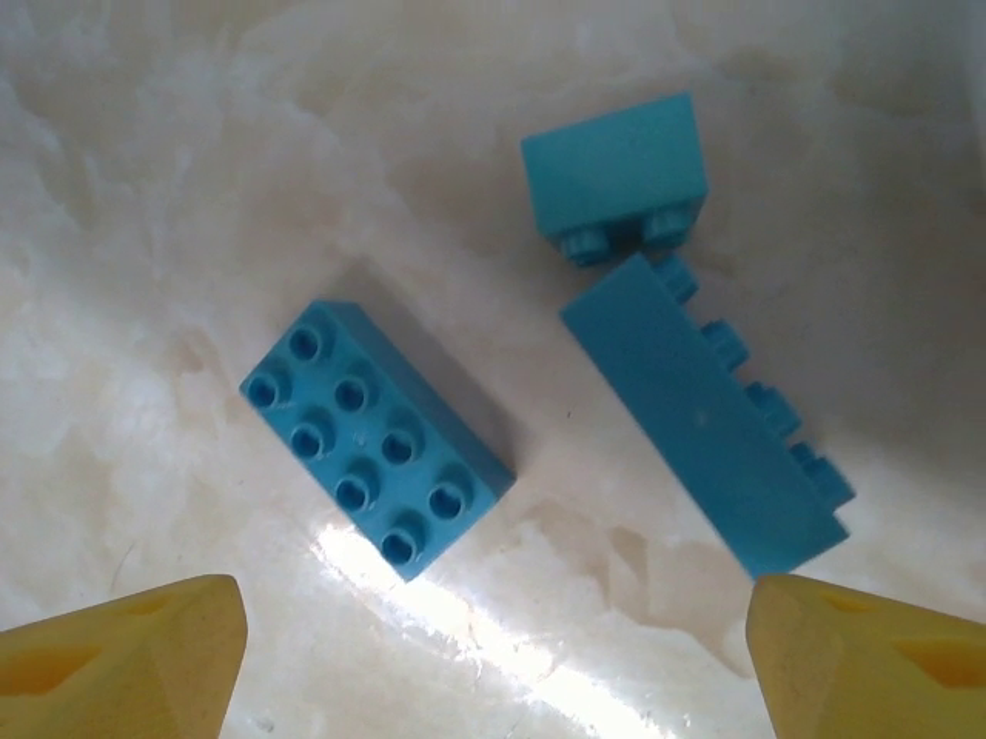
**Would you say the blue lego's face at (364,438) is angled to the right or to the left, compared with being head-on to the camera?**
Left

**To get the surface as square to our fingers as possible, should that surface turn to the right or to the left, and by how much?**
Turn it 15° right

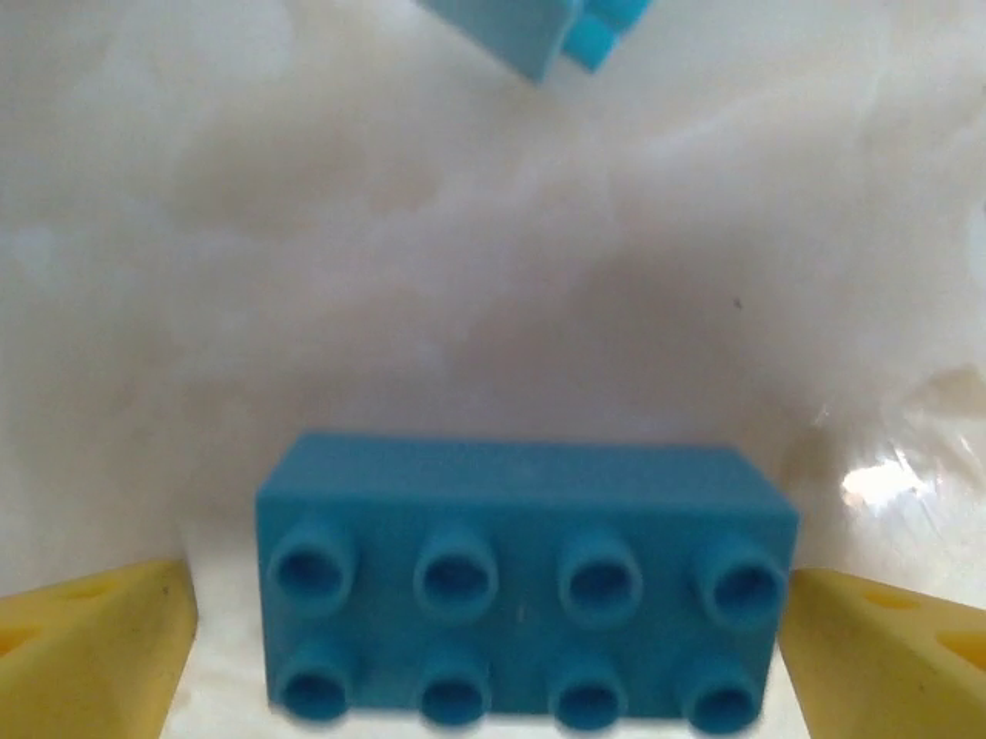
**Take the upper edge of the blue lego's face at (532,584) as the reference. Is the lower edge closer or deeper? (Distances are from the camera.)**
Deeper

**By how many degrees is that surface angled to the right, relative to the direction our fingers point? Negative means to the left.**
0

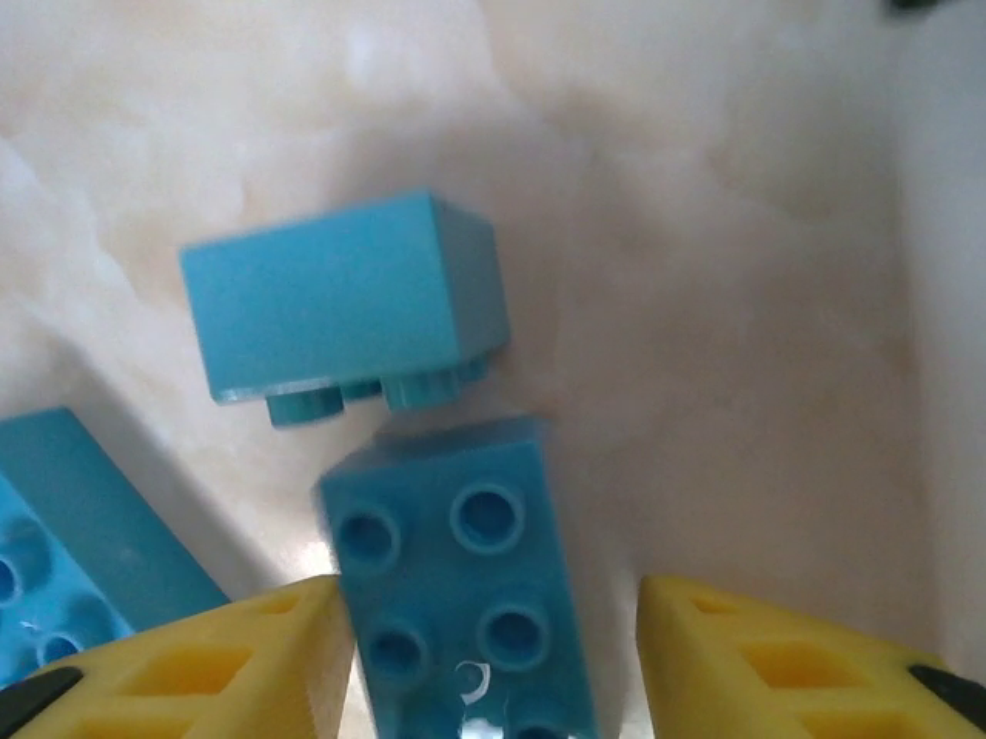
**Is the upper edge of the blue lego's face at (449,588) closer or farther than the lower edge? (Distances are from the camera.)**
Closer

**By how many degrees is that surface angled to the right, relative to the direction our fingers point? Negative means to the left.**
-6

